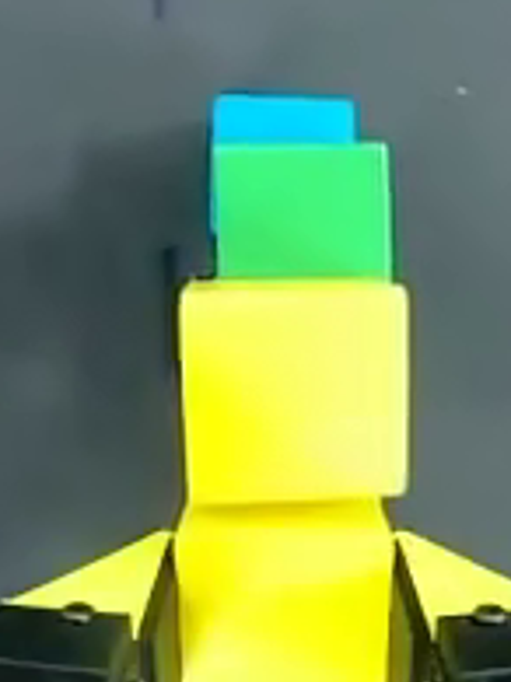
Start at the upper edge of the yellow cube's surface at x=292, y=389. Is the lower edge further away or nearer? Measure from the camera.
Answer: Further away.
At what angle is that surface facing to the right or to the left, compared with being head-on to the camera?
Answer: 3° right.
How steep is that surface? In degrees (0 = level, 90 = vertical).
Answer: 3°.
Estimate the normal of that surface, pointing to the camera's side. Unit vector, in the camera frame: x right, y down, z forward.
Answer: x=0.01, y=0.15, z=-0.99
